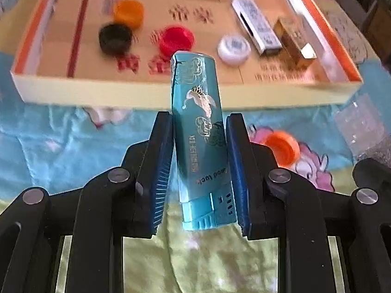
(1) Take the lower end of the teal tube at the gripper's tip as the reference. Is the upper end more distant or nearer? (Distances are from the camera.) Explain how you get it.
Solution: Ends: upper (193, 50); lower (207, 229)
Axis, lower to upper (right, down, forward): [-0.07, -0.96, 0.26]
Result: more distant
